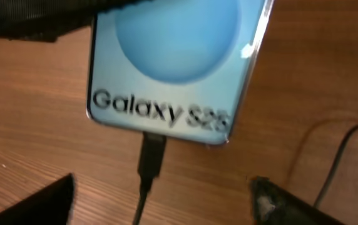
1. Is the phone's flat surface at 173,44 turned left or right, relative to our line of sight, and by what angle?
left by 3°
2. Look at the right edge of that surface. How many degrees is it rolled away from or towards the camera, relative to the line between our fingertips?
towards the camera by 5°
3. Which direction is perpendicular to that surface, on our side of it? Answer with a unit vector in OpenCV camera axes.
[-0.02, 0.25, -0.97]
